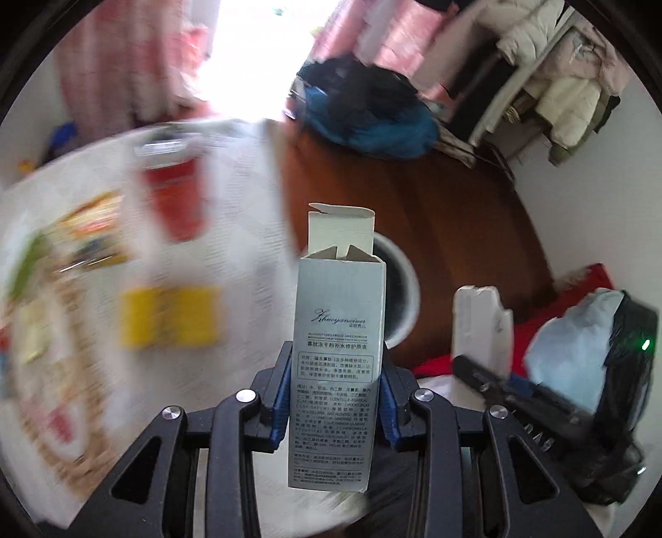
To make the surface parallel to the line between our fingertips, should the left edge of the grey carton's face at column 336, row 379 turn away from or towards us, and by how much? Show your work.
Normal (right, down, forward): (0.00, -0.19, -0.98)
Line between the fingertips: (1.00, 0.01, 0.01)
Result: turn it towards us by 1 degree
